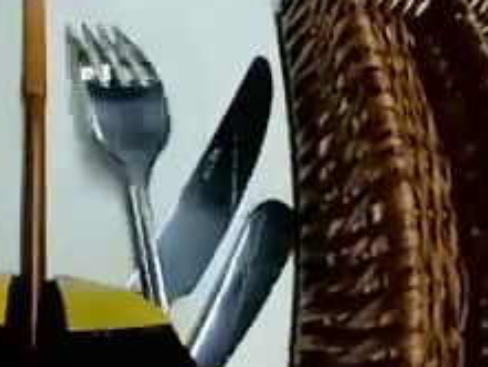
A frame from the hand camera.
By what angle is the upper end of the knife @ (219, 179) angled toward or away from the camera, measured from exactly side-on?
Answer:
35° away.
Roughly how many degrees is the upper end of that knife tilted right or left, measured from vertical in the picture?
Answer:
24° right.
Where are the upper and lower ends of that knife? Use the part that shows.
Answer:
(266, 59) and (161, 295)
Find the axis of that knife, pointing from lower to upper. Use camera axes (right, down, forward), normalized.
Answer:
[0.31, -0.78, 0.54]
